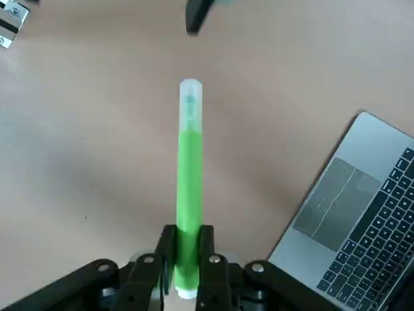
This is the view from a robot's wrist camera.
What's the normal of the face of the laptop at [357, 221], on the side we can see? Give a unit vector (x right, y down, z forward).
x=-0.06, y=0.07, z=-1.00

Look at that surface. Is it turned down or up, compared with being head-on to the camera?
Down.

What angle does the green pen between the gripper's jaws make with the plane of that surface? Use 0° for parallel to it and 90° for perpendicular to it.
9°.

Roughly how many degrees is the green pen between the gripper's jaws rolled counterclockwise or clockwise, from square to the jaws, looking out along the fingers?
1° clockwise.

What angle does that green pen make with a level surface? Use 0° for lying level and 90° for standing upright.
9°.

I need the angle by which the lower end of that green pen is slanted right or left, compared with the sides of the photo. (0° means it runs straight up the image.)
2° left.

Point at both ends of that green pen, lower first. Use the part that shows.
[186, 298] and [192, 79]

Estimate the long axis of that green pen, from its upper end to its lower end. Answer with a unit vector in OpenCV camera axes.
x=-0.02, y=1.00, z=-0.09

